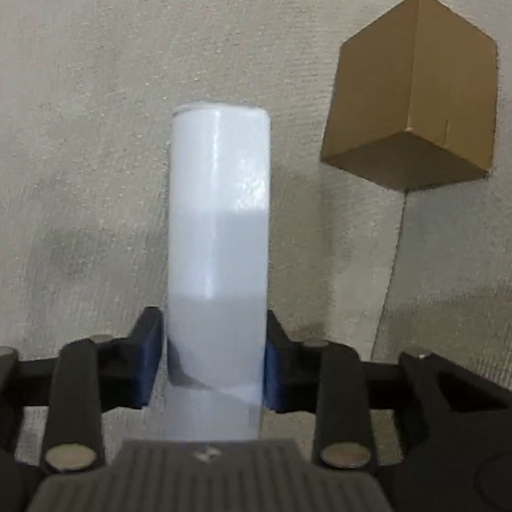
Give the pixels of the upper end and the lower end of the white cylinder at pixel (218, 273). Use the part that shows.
(223, 104) and (214, 441)
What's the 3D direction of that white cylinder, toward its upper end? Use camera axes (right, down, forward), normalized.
x=0.03, y=-1.00, z=-0.03
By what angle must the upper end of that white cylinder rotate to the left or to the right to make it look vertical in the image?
turn it to the left by 2°
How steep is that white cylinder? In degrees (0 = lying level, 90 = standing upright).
3°
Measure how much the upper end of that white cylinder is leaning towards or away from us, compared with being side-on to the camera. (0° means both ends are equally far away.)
towards us by 4°
